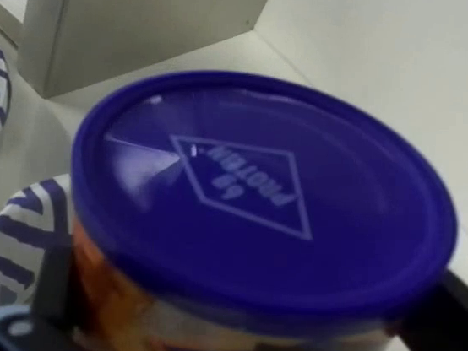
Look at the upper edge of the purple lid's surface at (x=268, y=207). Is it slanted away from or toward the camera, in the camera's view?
away

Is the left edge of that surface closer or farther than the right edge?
closer

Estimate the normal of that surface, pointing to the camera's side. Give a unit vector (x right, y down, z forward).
(0.21, -0.76, -0.62)

